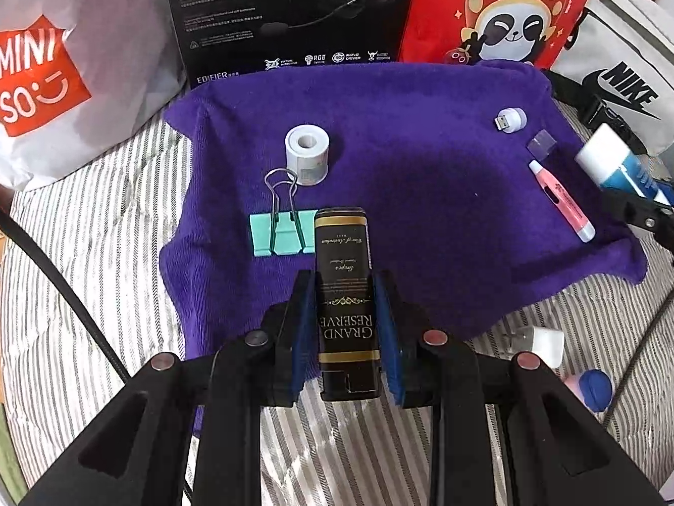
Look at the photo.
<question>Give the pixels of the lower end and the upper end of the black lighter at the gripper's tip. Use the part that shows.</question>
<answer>(349, 400) and (341, 207)</answer>
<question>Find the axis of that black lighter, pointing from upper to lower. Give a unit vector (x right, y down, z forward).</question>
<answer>(0.04, 0.97, -0.25)</answer>
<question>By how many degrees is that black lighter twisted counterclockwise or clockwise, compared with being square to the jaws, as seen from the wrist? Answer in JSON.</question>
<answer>{"direction": "counterclockwise", "degrees": 3}</answer>
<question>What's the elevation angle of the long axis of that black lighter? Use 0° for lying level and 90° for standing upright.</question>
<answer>6 degrees.</answer>
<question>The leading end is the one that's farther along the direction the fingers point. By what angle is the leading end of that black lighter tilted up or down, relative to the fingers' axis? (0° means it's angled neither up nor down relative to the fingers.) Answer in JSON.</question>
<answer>{"direction": "up", "degrees": 51}</answer>
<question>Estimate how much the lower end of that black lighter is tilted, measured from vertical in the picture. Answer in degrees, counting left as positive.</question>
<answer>-3</answer>
